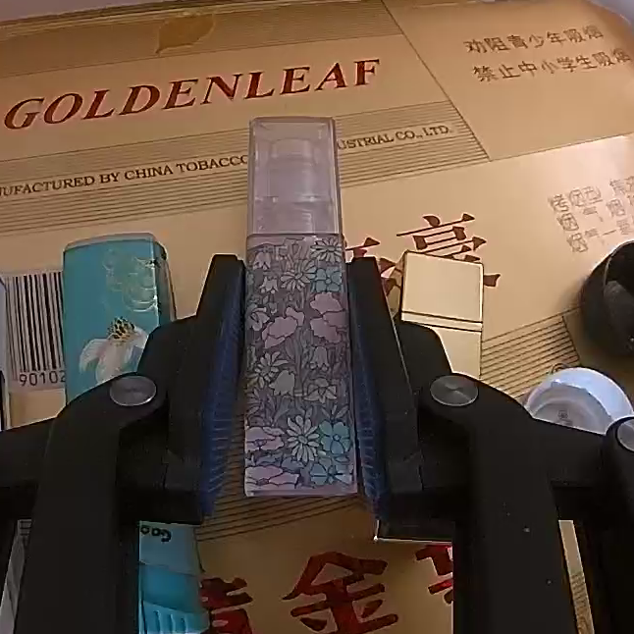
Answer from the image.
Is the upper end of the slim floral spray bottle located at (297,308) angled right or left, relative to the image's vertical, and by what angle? left by 2 degrees
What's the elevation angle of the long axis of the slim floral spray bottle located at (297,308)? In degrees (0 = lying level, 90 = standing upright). 6 degrees
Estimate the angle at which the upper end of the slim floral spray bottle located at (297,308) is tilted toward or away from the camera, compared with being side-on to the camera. away by 21 degrees
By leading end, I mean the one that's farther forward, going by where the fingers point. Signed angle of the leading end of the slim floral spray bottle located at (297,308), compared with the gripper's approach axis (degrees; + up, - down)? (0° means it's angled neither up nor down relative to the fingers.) 38
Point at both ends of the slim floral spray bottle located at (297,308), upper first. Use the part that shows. (291,117) and (303,497)
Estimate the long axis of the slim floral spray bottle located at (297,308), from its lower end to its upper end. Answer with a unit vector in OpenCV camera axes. [-0.04, -0.95, 0.31]
